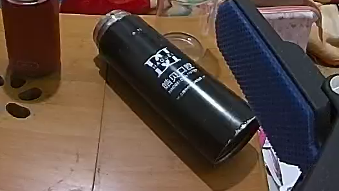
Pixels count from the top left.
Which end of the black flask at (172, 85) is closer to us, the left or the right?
Right
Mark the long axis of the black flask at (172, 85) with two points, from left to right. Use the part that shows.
(100, 20) and (244, 147)
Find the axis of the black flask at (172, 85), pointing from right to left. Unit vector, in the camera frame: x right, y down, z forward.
[-0.65, -0.62, 0.45]
